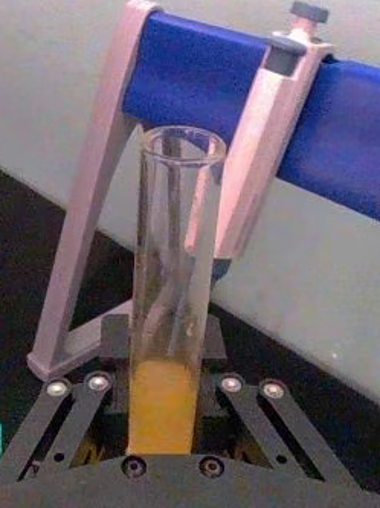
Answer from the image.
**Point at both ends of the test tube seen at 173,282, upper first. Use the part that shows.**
192,127 and 151,455

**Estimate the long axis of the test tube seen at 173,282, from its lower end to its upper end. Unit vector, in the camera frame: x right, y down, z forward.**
x=0.12, y=-0.83, z=-0.54

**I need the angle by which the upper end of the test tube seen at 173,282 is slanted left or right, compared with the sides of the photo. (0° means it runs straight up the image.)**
right by 7 deg

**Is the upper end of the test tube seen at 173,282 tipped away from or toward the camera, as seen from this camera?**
toward

